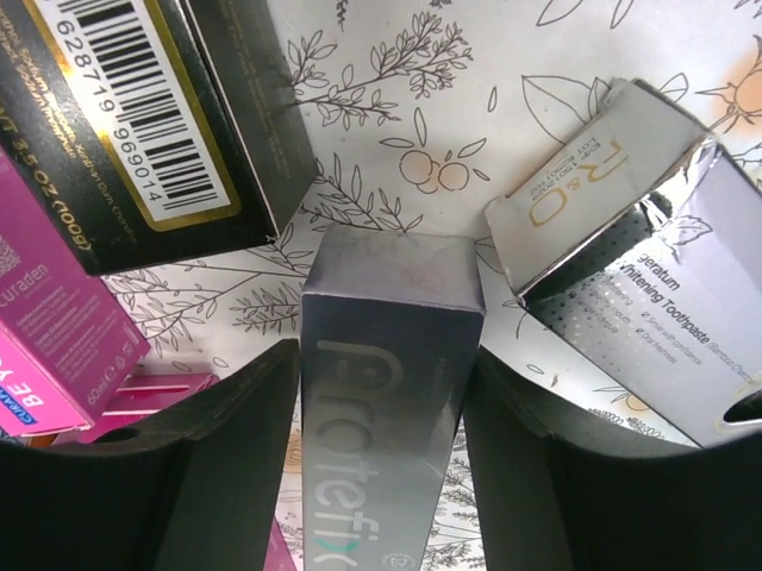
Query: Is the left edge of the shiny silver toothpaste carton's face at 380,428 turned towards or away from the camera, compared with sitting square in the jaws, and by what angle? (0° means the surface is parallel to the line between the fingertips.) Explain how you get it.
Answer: Normal (right, down, forward): (-0.07, 0.51, -0.86)
Line between the fingertips: (1.00, 0.00, -0.01)
Result: 4° away
